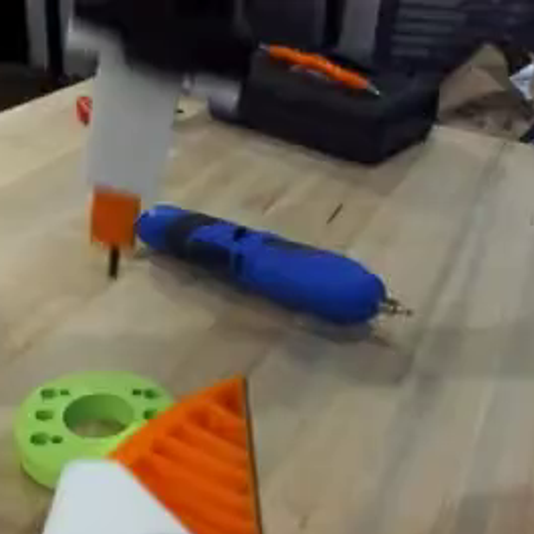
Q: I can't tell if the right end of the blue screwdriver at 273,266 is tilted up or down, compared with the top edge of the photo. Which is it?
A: down
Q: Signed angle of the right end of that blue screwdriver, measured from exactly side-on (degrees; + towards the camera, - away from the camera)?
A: 27
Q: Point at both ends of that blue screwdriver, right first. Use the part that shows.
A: 408,313 and 138,219
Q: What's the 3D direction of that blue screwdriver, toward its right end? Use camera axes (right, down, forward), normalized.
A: [0.85, 0.29, -0.44]
